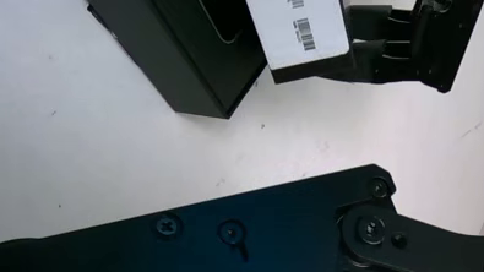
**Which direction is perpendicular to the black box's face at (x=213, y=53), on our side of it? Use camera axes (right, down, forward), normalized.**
(0.76, 0.15, -0.63)

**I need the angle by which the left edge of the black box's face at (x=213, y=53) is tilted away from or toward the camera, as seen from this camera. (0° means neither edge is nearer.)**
Toward by 47 degrees.

